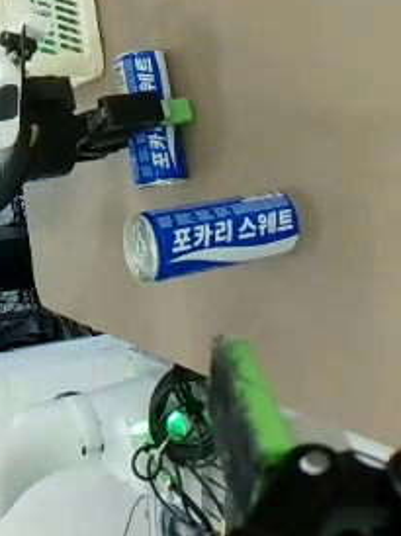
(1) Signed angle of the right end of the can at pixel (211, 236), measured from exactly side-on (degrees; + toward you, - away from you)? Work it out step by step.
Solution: Ends: right (298, 222); left (124, 249)
Axis, left to right (right, down, forward): x=0.90, y=-0.15, z=0.41
Result: -26
